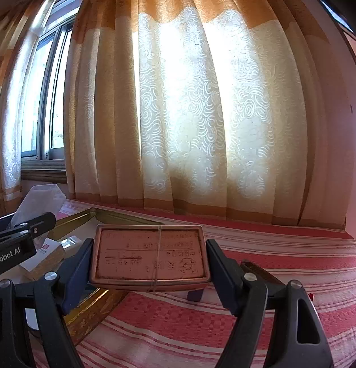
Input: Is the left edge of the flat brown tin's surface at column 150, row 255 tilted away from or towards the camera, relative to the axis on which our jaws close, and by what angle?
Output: 1 degree towards.
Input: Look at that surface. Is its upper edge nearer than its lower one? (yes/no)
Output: No.
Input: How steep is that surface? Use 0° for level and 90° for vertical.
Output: 34 degrees.
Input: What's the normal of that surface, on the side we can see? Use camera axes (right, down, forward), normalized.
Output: x=0.14, y=-0.70, z=-0.70
